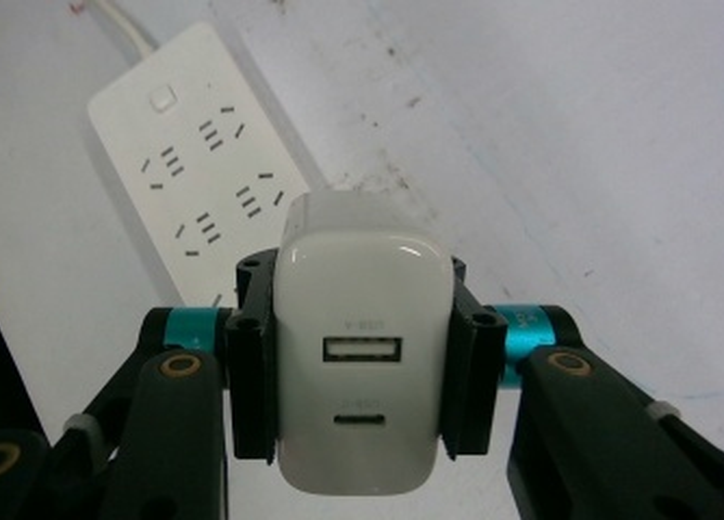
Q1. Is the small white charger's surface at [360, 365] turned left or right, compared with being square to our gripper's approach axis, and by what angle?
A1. Left by 2°.

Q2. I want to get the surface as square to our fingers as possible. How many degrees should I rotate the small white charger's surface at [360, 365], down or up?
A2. Turn it down by 2°.

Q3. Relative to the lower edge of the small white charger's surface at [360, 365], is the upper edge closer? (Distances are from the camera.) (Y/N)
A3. Y

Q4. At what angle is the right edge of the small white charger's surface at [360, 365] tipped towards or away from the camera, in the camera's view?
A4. Away by 6°.

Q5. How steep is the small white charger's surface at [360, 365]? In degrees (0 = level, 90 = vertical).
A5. 22°.

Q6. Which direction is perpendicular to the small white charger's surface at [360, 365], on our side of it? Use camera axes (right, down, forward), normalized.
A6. (0.11, 0.27, -0.96)

